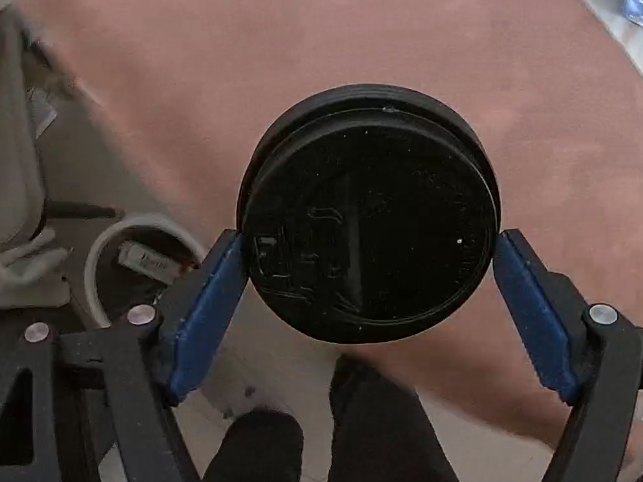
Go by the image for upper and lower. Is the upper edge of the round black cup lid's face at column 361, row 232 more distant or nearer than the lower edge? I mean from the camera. nearer
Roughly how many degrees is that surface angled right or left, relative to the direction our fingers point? 1 degree right
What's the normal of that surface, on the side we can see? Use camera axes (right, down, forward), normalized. (-0.09, 0.42, -0.90)
